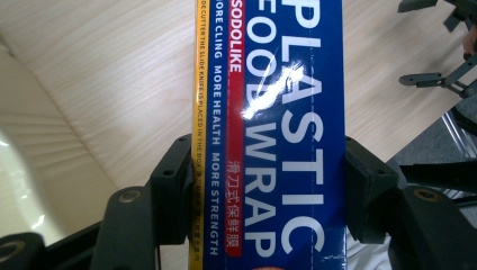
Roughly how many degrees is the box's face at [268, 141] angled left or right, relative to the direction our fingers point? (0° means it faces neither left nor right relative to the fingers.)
Right by 4°
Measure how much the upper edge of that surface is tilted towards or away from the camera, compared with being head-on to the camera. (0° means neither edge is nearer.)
Away by 4°
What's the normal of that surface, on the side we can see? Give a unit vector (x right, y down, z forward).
[0.06, -0.10, -0.99]
